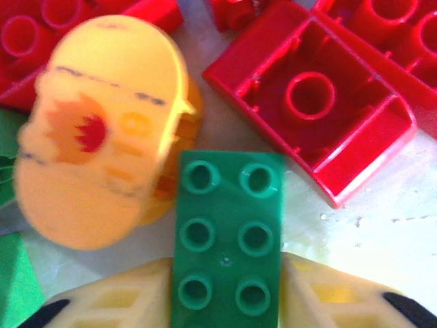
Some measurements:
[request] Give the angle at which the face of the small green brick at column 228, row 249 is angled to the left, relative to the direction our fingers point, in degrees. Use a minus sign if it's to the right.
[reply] 5
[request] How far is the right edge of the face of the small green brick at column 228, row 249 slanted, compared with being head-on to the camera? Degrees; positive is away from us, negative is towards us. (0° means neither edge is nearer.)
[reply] -4
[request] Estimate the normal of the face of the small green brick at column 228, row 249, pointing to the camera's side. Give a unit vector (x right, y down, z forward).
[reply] x=-0.10, y=0.00, z=-1.00
